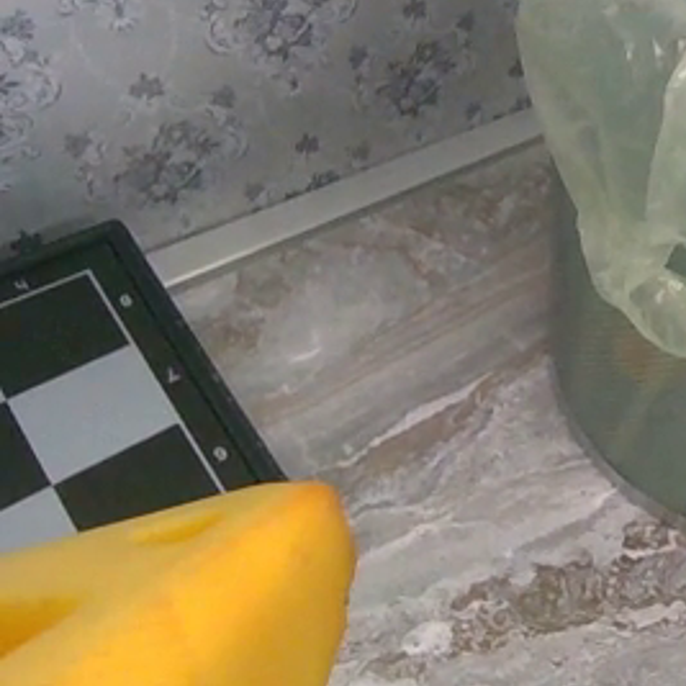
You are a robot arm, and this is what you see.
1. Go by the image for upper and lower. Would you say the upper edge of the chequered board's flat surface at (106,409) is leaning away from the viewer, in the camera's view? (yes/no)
yes
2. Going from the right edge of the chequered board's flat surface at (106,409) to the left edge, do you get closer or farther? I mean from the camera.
farther
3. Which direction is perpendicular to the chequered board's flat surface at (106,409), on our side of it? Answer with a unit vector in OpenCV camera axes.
(-0.09, -0.53, -0.85)
